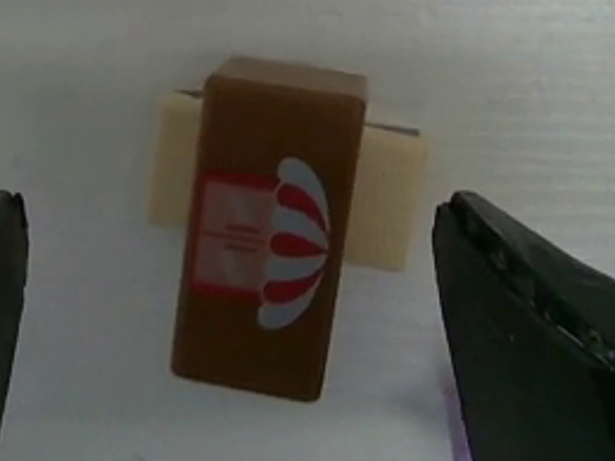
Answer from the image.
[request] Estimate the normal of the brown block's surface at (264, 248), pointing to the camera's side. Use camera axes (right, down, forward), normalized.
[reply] [-0.06, 0.29, -0.95]
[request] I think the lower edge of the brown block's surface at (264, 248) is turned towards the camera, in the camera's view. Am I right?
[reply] No.
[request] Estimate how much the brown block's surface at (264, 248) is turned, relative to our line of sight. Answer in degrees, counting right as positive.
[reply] -7
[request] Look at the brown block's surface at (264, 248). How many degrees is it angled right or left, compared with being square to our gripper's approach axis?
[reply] 10° left.
